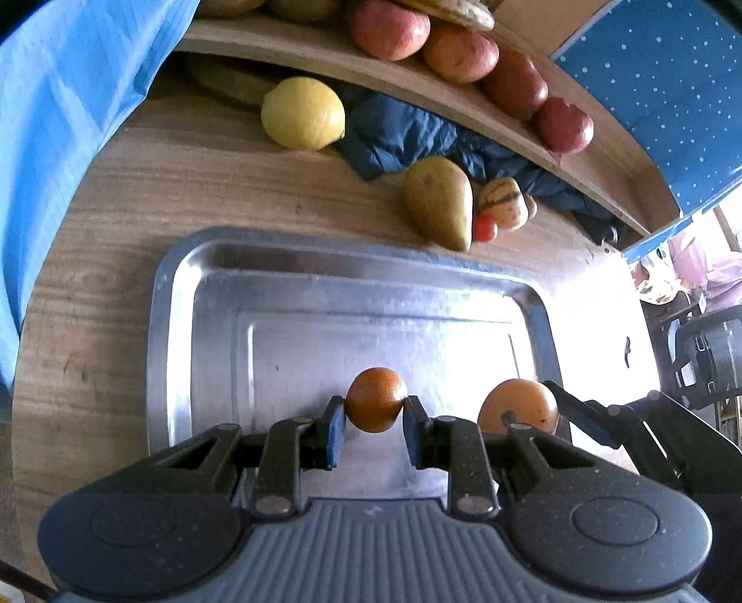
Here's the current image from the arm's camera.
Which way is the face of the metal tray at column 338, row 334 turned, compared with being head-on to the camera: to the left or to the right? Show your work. Normal (right, down, forward): (0.43, -0.35, -0.83)
Result: Right
